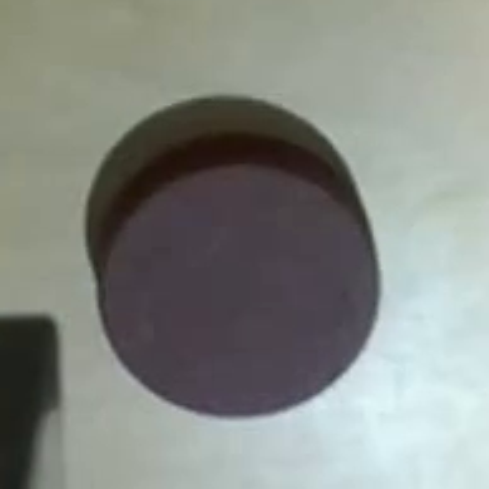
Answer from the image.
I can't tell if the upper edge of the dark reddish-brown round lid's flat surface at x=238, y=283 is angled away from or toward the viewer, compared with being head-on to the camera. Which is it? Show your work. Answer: Normal (right, down, forward): x=0.02, y=0.38, z=-0.93
Result: toward
